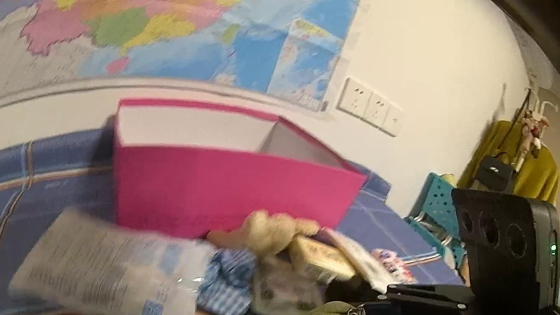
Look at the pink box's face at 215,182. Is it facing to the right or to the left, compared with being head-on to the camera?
To the right
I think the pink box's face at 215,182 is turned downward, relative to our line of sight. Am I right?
Yes
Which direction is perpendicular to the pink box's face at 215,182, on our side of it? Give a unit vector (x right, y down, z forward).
(0.47, 0.42, -0.78)
